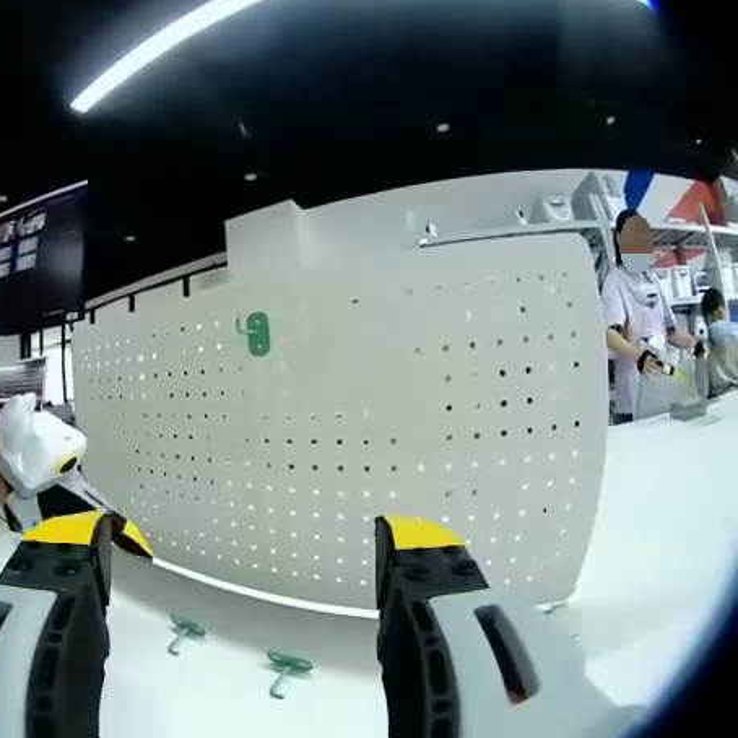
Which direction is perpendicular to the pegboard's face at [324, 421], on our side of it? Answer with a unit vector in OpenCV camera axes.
[-0.18, 0.02, -0.98]
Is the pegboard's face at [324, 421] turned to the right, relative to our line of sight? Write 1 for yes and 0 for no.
0
